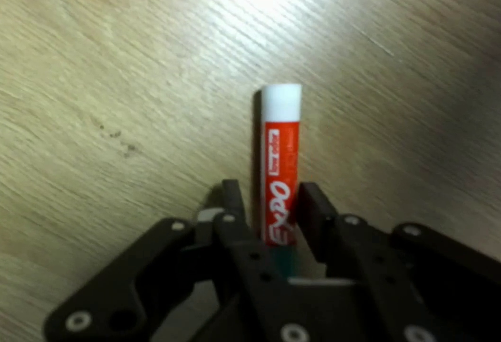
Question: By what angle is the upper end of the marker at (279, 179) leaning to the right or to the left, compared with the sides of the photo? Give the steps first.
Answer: Ends: upper (281, 84); lower (277, 276)
Result: 1° to the right

